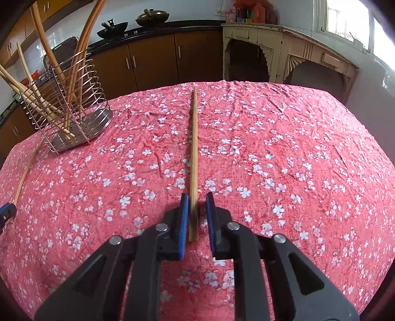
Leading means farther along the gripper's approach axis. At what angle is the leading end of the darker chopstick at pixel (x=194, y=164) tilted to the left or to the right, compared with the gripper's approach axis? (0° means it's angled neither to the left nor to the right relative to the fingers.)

1° left

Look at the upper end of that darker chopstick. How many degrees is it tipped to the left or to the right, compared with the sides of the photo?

0°

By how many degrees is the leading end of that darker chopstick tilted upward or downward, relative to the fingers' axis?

35° up

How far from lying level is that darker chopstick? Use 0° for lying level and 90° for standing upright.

0°

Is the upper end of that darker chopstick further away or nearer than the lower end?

further away

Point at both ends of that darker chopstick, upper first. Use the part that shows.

(x=194, y=87) and (x=194, y=241)

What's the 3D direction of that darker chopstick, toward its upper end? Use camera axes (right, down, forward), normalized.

x=-0.01, y=-0.76, z=0.65

